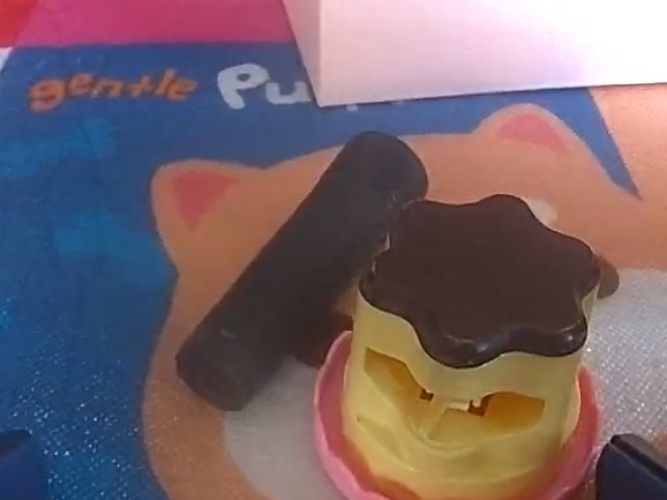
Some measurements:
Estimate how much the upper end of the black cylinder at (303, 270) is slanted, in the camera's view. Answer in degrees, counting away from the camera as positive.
35
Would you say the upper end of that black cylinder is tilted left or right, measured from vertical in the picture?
right
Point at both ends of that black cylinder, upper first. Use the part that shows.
(403, 142) and (202, 399)
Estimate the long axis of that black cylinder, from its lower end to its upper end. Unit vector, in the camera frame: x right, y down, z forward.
(0.49, -0.64, 0.58)
